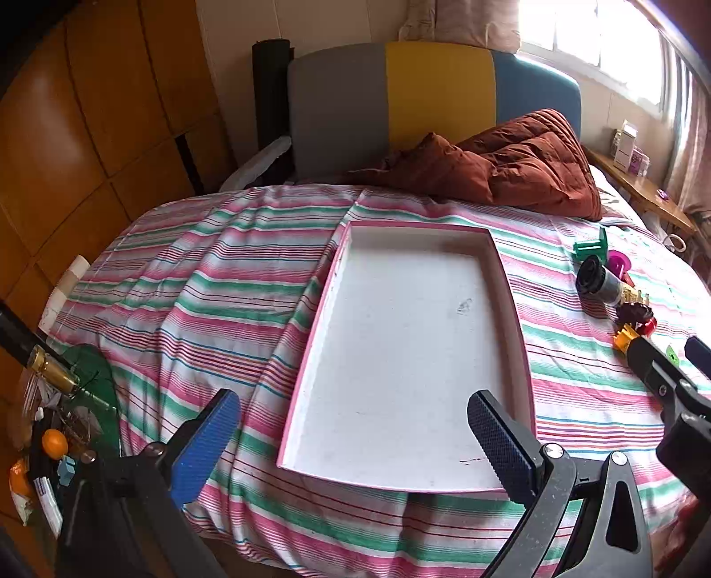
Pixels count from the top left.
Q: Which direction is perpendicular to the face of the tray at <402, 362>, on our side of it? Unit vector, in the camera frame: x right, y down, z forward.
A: (-0.10, -0.69, -0.72)
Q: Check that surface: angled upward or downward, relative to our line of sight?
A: Upward.
